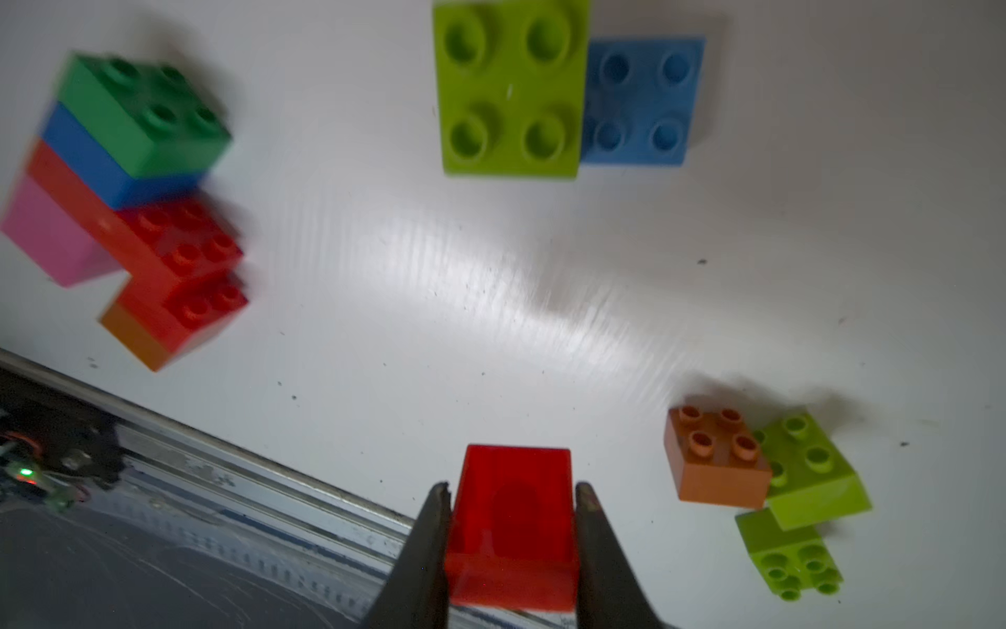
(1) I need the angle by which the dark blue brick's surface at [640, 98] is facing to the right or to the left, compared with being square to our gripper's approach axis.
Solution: left by 5 deg
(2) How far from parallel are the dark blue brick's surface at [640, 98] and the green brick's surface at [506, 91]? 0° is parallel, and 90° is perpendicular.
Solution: 4 deg
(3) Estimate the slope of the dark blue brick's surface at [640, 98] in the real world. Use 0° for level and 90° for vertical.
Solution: 5 deg
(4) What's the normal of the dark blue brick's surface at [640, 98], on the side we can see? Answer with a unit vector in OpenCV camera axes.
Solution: (-0.10, 0.37, -0.92)
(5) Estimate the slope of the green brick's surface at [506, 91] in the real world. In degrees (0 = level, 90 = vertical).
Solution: 4 deg
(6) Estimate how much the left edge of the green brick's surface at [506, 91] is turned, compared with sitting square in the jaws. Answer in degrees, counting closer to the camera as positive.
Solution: -3
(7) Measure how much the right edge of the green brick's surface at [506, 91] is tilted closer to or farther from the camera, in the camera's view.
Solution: closer by 4 deg
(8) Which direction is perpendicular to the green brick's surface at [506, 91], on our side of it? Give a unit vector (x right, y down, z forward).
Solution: (-0.08, 0.42, -0.90)
